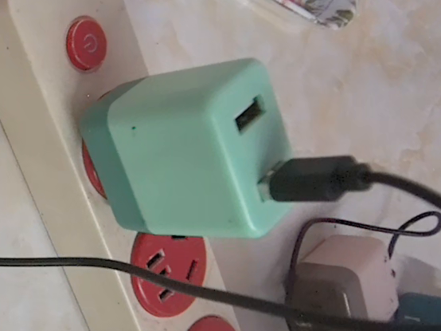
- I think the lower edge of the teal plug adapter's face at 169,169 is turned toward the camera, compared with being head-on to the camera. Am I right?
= no
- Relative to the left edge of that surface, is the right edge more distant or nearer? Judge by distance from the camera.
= nearer
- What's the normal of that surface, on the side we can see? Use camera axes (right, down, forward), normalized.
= (-0.41, 0.49, -0.77)
